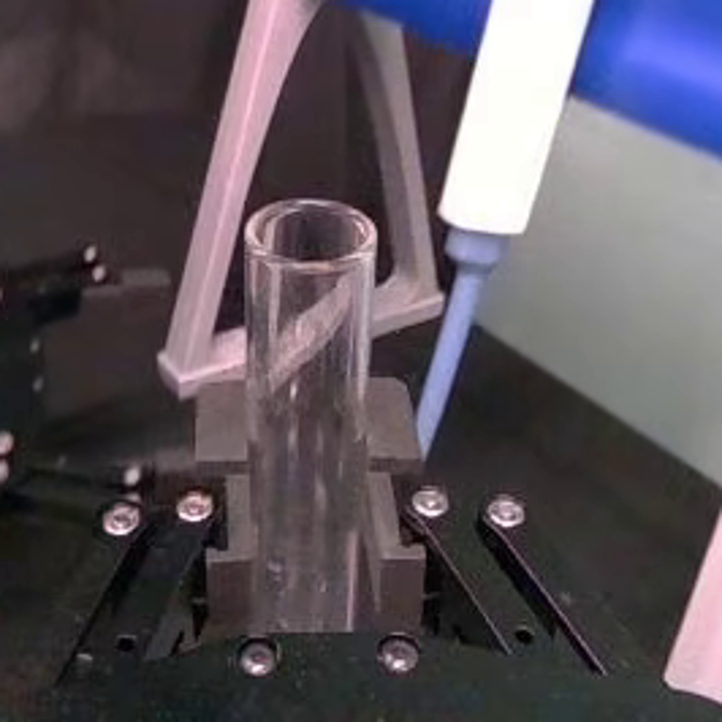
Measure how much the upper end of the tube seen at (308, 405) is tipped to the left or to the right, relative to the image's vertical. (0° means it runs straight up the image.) 1 degree left
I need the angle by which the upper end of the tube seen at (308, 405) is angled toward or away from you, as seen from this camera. 31 degrees toward
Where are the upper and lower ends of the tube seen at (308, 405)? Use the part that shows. (303, 201) and (312, 631)
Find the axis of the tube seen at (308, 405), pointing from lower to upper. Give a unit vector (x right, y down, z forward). (0.01, -0.88, -0.47)
